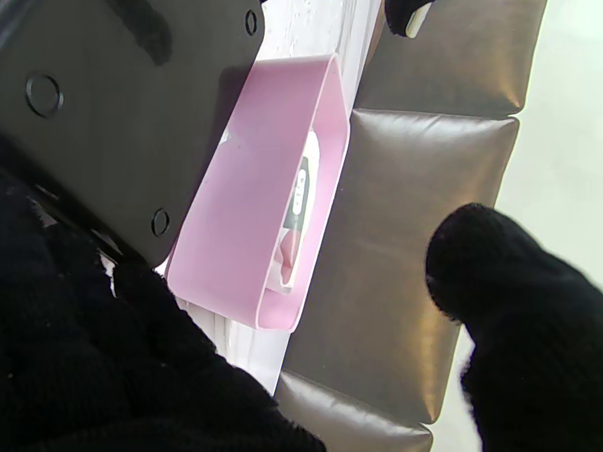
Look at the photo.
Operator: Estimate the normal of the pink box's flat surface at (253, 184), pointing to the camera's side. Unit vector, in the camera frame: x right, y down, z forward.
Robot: x=-0.25, y=-0.25, z=-0.94
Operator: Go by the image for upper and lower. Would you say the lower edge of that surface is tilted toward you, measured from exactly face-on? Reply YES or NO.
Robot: YES
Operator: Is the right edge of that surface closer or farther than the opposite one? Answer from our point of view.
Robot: Closer.
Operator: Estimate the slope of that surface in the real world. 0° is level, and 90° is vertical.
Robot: 87 degrees.
